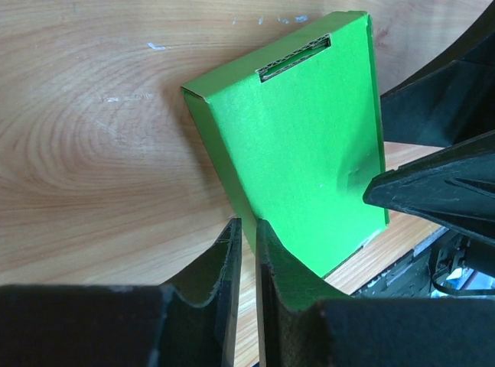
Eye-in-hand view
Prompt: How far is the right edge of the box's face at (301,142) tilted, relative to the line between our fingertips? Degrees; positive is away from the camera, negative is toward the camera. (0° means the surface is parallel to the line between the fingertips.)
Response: 31

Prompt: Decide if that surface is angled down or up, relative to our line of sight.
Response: Down.

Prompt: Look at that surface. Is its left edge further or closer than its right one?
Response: Closer.

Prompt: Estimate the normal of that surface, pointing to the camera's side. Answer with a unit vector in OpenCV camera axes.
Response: (0.51, 0.34, -0.79)

